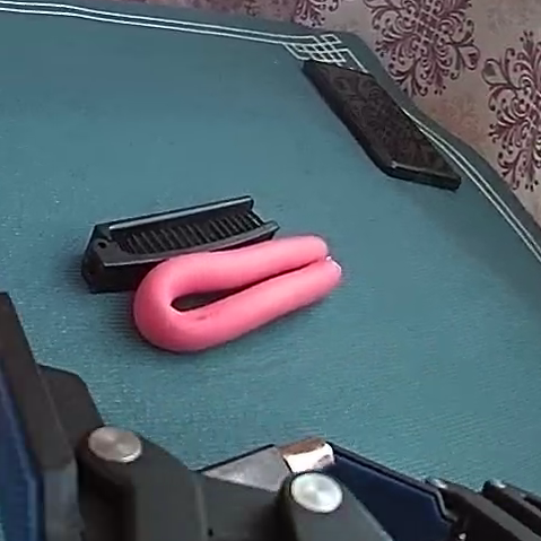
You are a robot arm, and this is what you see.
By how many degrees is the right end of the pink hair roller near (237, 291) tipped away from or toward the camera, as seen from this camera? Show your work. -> Ends: right (338, 258); left (134, 320)
Axis, left to right (right, down, forward): (0.70, -0.19, 0.69)
Result: Away from the camera by 42 degrees
